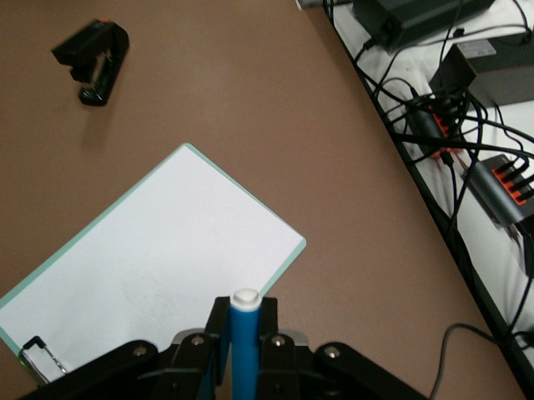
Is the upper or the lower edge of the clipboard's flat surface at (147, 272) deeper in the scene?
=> The upper edge
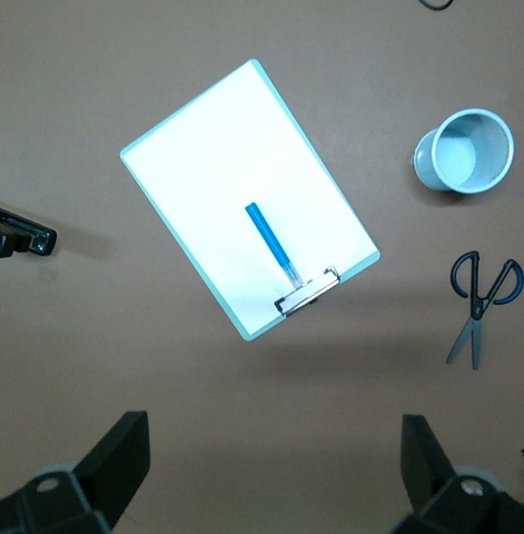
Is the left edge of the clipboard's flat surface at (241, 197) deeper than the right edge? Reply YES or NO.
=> YES
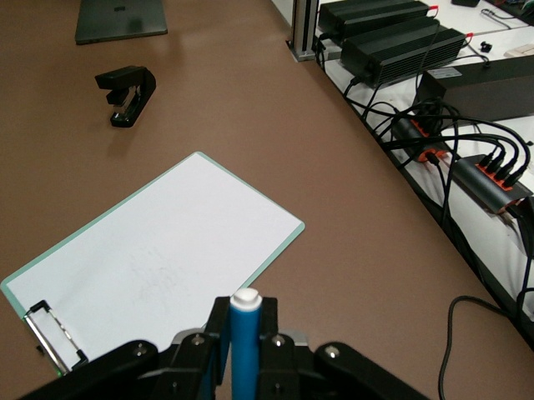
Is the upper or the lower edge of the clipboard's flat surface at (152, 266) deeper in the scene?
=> The upper edge
